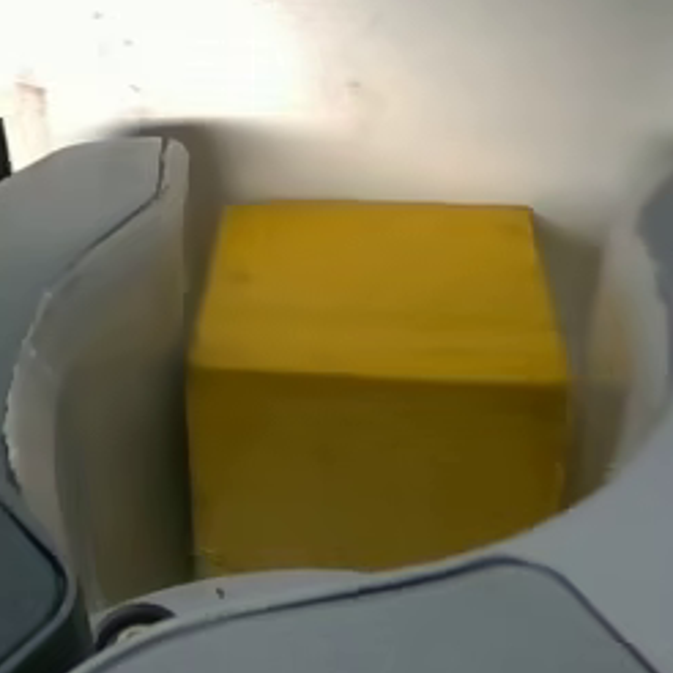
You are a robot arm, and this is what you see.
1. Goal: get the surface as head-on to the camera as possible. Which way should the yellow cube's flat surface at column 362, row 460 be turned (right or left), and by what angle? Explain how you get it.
Normal (right, down, forward): (-0.03, 0.53, -0.85)
Result: turn it right by 1 deg
